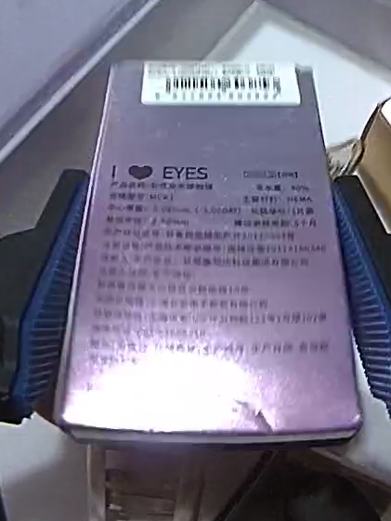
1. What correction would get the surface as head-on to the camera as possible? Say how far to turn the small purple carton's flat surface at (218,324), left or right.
Turn it 3° right
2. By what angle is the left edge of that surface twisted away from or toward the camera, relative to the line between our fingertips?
5° away
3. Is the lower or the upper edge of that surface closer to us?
Lower
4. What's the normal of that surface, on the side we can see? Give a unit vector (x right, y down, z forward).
x=-0.08, y=-0.50, z=-0.86
